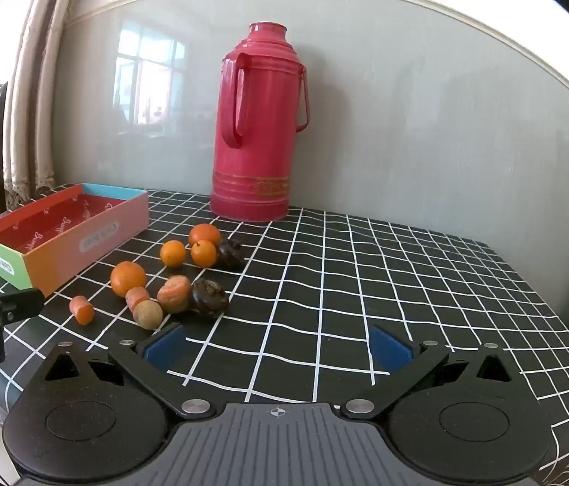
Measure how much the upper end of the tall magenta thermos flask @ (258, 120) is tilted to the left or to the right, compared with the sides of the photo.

To the right by 8°.

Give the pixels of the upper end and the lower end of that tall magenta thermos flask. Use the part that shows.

(273, 22) and (246, 221)

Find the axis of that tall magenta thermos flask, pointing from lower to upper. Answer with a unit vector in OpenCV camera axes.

(0.15, -0.89, -0.43)

